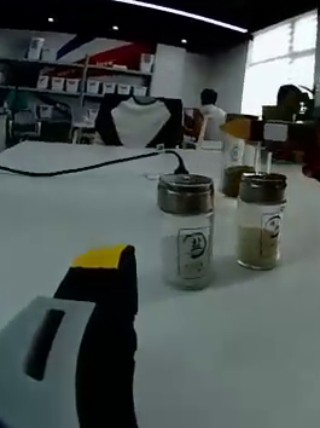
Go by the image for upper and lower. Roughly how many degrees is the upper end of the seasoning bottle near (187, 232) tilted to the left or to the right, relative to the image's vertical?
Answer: 2° right
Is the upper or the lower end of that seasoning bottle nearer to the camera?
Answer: upper
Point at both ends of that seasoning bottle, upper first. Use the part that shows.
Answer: (190, 174) and (186, 289)
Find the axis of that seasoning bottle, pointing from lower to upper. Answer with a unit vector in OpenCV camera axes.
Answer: [0.05, -0.96, -0.28]
